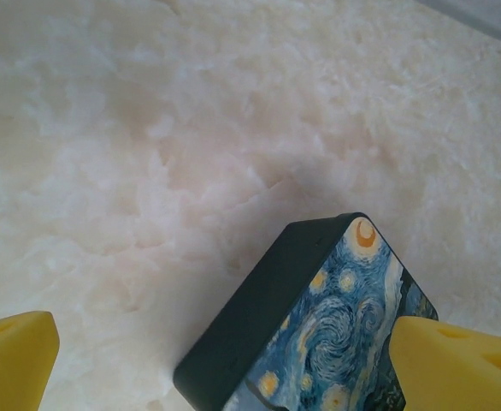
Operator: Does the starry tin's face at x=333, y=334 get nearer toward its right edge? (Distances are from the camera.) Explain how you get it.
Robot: Normal (right, down, forward): x=0.52, y=-0.11, z=-0.85
Result: No
